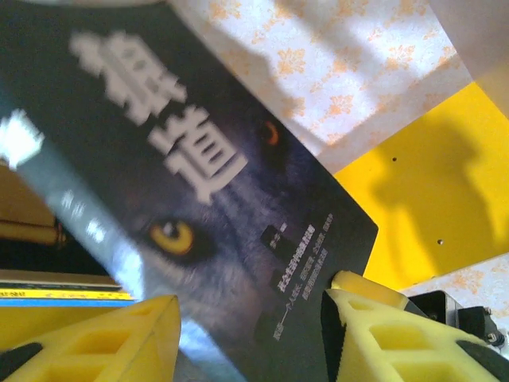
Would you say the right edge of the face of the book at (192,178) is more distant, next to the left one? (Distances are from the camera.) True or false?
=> true
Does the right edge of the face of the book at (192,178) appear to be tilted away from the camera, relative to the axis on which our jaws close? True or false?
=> true
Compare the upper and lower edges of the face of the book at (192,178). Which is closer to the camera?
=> lower
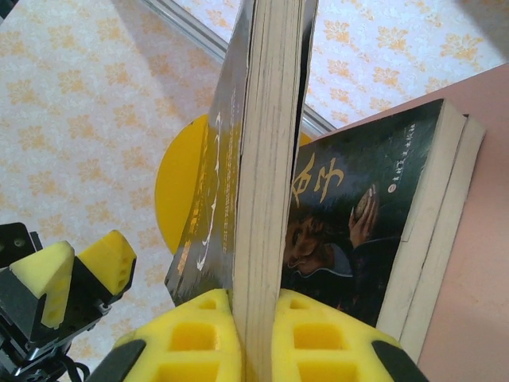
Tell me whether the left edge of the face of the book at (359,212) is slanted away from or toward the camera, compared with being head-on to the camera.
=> away
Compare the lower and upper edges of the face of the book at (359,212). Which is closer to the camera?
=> lower
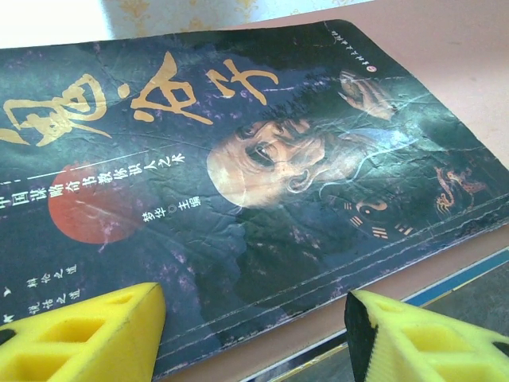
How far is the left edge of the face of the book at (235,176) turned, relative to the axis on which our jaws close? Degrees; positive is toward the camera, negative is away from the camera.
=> 7
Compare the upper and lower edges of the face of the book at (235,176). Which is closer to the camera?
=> lower
